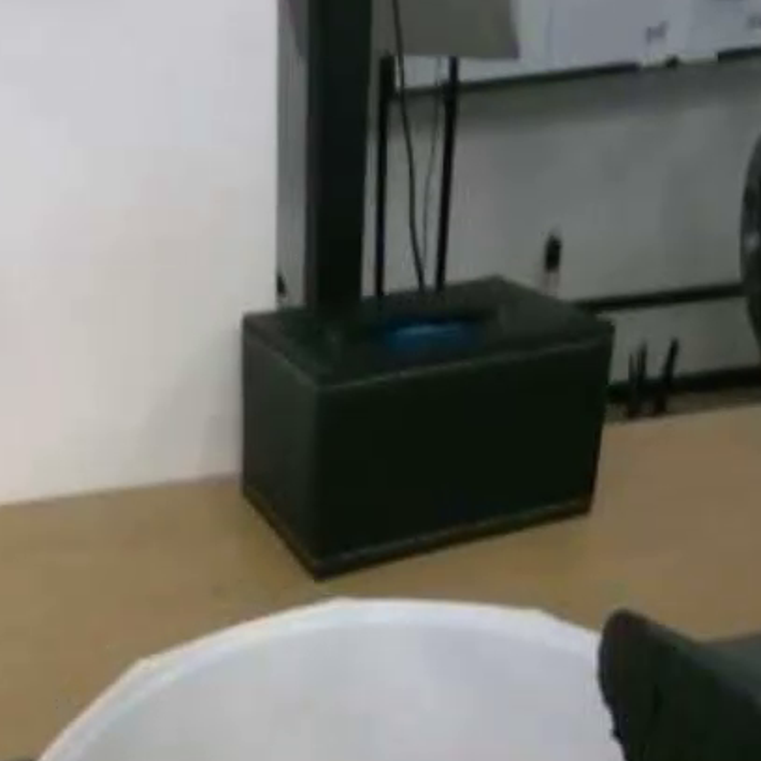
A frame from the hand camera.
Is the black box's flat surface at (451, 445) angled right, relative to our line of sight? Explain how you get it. Normal (right, down, forward): (0.47, 0.27, -0.84)
Result: yes
